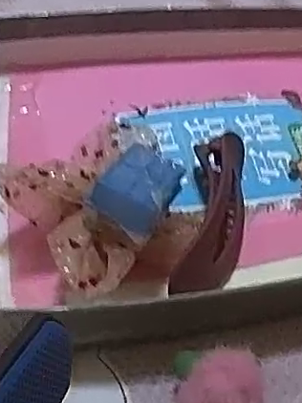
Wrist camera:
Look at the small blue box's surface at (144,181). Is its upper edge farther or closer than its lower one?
farther
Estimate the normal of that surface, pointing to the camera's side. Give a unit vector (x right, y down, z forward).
[0.27, -0.72, -0.64]
